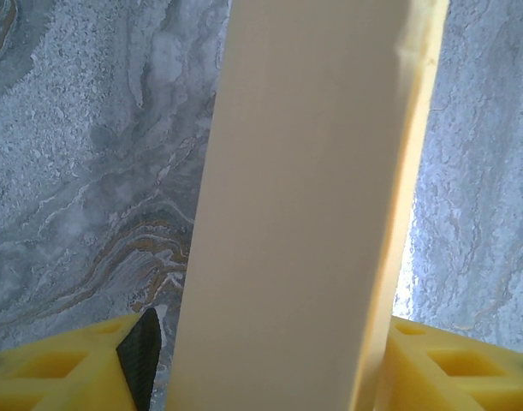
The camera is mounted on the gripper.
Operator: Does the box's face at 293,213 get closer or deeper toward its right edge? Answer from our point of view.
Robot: Closer.
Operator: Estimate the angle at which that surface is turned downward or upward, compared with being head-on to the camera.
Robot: Downward by 2°.
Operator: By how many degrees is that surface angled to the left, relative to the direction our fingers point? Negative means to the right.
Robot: 21
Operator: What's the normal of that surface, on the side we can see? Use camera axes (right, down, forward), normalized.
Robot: (-0.32, 0.01, -0.95)
